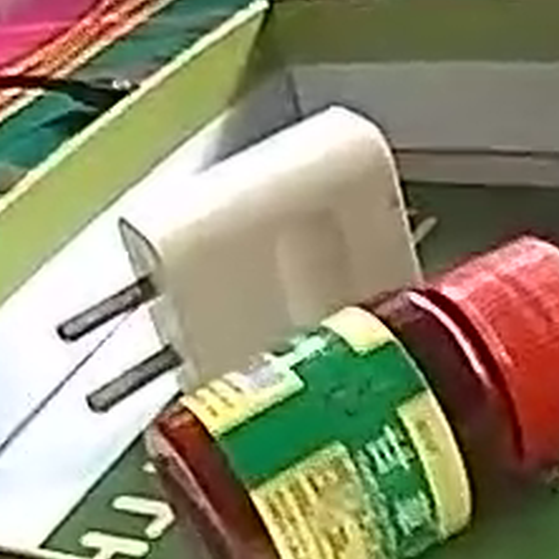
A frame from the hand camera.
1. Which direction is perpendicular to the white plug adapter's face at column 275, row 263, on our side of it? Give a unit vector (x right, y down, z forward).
x=0.39, y=0.32, z=-0.86
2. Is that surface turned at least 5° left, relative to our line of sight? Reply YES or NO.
NO
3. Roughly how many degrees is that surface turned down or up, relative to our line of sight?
Down by 20°.
